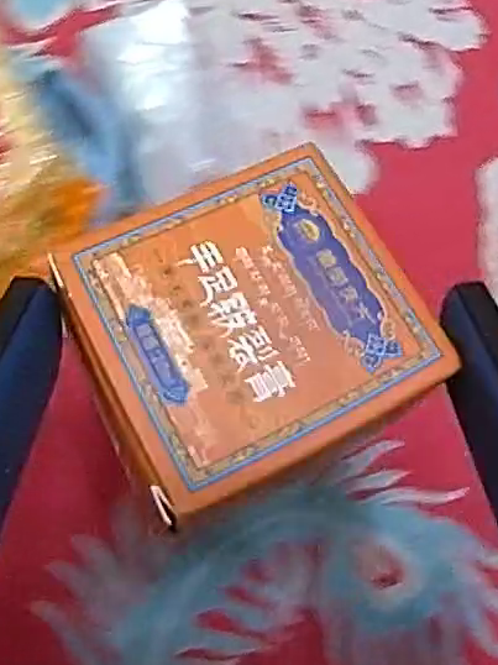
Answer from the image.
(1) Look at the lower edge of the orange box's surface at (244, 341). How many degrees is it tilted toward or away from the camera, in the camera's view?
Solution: 18 deg toward
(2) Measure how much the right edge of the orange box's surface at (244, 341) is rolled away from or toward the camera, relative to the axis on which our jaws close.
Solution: 4 deg away
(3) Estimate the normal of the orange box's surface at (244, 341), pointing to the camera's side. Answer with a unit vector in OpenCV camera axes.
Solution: x=0.08, y=-0.33, z=-0.94
